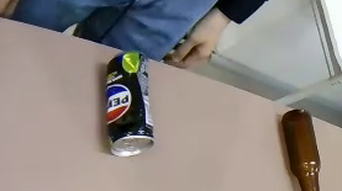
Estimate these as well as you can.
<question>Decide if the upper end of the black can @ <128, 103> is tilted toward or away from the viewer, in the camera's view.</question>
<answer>away</answer>
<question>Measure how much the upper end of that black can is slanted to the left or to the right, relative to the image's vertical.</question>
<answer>left by 2 degrees</answer>
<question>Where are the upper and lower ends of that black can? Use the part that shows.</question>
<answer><128, 51> and <131, 155></answer>
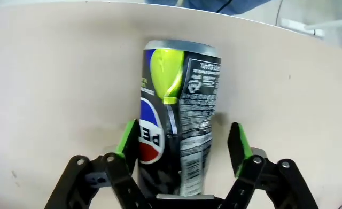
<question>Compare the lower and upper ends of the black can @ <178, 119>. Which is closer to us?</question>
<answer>upper</answer>
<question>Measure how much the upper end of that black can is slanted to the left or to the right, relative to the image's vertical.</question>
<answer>right by 4 degrees</answer>
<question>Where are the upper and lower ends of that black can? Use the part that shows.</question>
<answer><183, 40> and <172, 199></answer>
